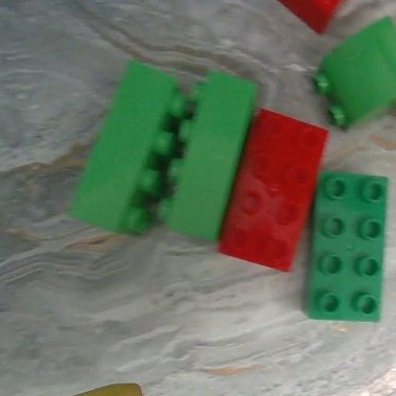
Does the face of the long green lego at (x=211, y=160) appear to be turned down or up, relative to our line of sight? Up
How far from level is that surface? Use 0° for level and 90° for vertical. 0 deg
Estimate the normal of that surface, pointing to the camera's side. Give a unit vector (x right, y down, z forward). [-0.10, -0.13, -0.99]
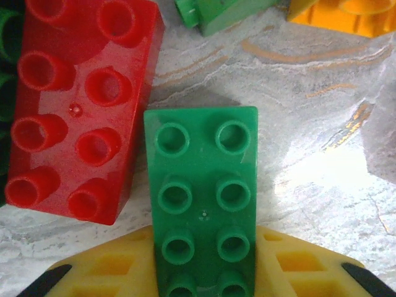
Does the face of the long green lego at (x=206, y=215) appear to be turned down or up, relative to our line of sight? Down
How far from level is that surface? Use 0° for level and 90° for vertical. 1 deg
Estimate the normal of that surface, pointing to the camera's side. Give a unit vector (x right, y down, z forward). [0.02, 0.20, -0.98]
